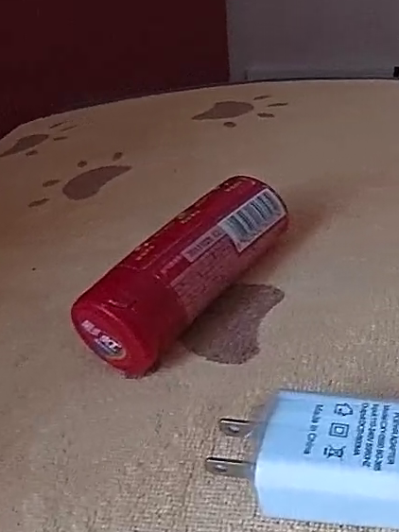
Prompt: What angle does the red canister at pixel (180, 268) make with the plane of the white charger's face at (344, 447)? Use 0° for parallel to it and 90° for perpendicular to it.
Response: 0 degrees

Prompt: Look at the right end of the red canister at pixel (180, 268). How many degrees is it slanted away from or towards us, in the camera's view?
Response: Away from us by 38 degrees

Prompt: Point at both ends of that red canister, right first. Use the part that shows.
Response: (272, 188) and (95, 354)

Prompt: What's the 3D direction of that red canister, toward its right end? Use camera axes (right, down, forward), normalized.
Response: (0.58, -0.54, 0.61)

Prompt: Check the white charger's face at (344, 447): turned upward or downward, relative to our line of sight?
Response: Upward

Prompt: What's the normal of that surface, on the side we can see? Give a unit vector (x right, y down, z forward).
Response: (-0.17, -0.81, -0.56)

